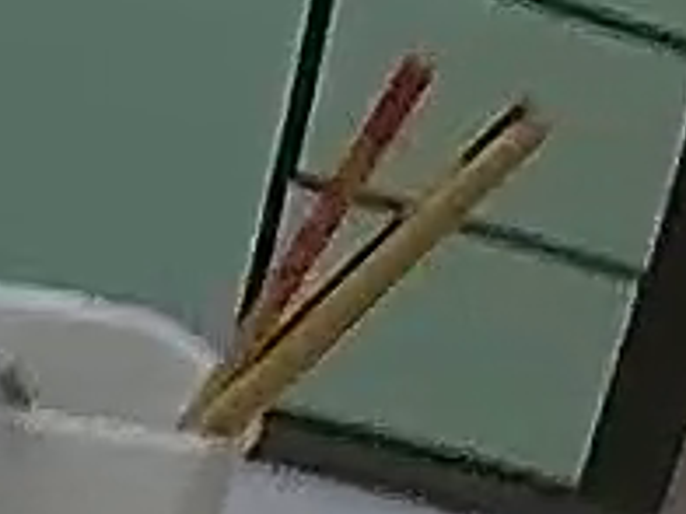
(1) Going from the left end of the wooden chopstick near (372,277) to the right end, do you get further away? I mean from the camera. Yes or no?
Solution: No
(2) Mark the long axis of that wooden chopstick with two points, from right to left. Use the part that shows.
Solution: (542,115) and (199,438)
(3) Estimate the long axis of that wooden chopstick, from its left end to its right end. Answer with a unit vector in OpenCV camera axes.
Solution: x=0.72, y=-0.66, z=-0.21
